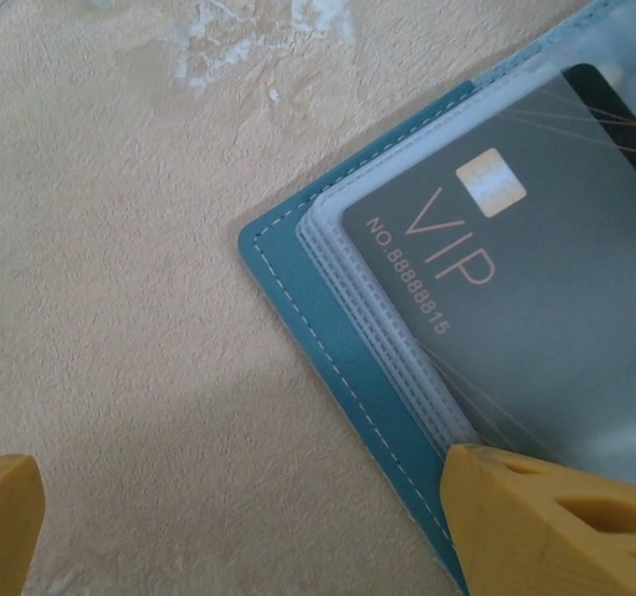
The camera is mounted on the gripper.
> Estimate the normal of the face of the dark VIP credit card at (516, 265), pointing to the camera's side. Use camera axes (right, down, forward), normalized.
(0.04, -0.03, -1.00)
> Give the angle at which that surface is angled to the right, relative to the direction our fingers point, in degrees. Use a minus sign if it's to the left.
-8
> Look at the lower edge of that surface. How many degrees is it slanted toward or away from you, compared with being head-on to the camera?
toward by 6 degrees
